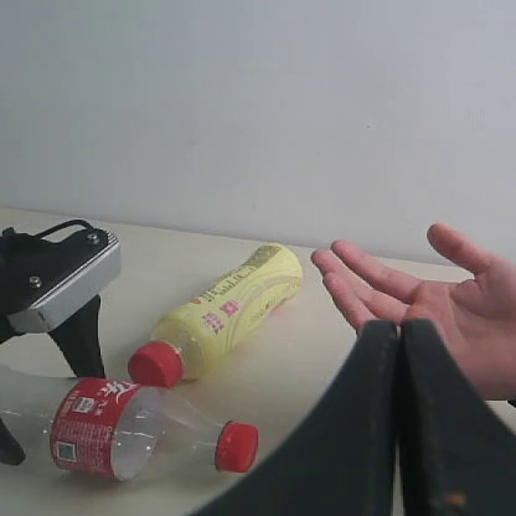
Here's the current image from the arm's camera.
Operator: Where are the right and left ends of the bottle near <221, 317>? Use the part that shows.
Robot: <297, 258> and <135, 383>
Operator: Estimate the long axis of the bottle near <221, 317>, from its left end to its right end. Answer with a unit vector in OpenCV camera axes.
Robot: (0.57, -0.41, 0.71)
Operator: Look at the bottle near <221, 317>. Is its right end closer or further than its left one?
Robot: further
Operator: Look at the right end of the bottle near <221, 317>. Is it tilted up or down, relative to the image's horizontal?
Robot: up
